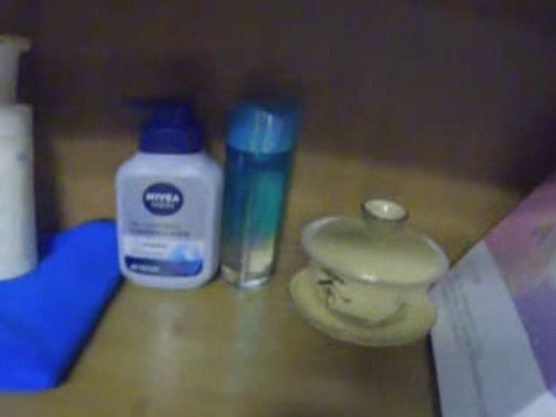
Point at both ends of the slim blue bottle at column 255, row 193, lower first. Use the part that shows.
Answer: column 248, row 289 and column 264, row 100
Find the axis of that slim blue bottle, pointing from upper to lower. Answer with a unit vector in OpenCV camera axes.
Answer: (-0.08, 0.90, 0.42)
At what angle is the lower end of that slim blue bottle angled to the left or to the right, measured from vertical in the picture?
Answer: To the left by 5°.
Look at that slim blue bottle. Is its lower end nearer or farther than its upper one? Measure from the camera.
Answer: Farther.
